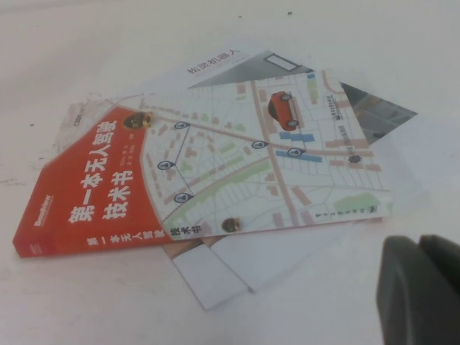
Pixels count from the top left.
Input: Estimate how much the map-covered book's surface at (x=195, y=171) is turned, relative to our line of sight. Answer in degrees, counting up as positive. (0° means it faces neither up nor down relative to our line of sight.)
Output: 51
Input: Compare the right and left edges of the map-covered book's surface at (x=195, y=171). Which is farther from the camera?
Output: Left.
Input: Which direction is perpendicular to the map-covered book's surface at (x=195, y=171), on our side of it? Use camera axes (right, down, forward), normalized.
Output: (-0.12, -0.77, -0.63)
